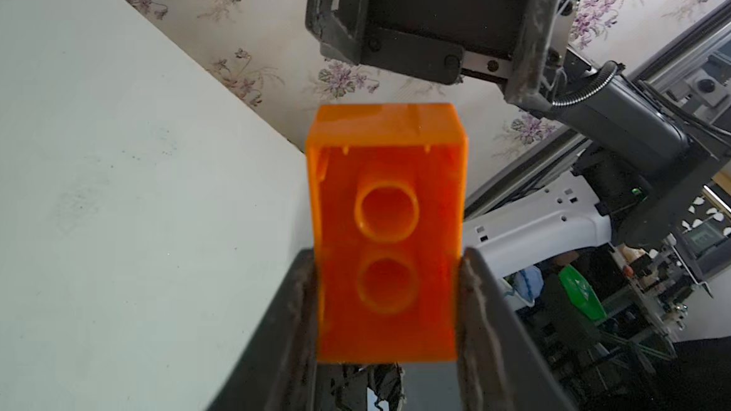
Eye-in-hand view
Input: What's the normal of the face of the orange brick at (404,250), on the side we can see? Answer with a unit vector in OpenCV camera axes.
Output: (-0.06, 0.48, -0.88)
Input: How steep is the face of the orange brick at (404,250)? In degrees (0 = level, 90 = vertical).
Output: 84°.
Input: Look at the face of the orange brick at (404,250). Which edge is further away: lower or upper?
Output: The lower edge.
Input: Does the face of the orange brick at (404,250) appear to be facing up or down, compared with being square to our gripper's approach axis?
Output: Up.
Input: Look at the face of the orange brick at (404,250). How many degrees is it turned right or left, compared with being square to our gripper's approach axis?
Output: 0°.
